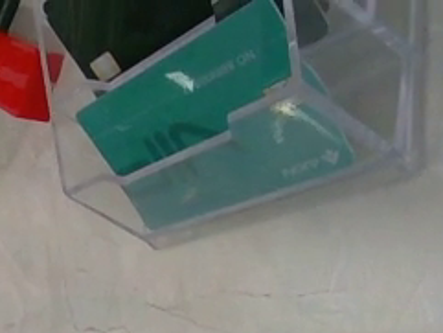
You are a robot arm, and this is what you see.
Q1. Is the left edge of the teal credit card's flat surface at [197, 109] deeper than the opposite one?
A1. Yep

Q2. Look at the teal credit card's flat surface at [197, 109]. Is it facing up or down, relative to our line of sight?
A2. Down

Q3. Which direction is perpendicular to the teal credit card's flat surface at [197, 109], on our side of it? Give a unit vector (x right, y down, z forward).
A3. x=-0.49, y=0.50, z=-0.71

